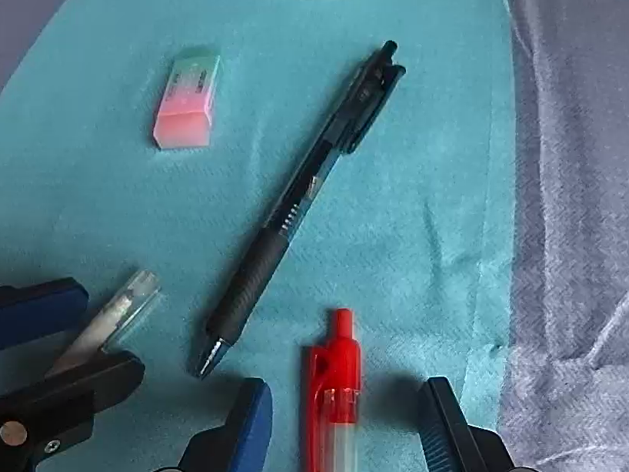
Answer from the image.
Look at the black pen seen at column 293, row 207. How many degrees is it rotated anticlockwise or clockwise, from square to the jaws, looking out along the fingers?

Clockwise by 32°.

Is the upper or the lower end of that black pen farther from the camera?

Upper.

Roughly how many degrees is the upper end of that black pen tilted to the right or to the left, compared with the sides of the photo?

Right by 32°.

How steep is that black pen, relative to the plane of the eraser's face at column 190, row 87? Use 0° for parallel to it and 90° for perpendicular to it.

0°.

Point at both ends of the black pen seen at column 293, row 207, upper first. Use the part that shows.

column 399, row 45 and column 194, row 374

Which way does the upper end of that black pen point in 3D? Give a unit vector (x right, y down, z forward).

x=0.47, y=-0.81, z=0.36

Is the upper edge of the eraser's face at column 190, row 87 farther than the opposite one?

Yes.

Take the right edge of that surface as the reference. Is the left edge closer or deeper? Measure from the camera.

Deeper.

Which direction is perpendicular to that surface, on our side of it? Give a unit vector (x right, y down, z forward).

x=-0.10, y=-0.46, z=-0.88

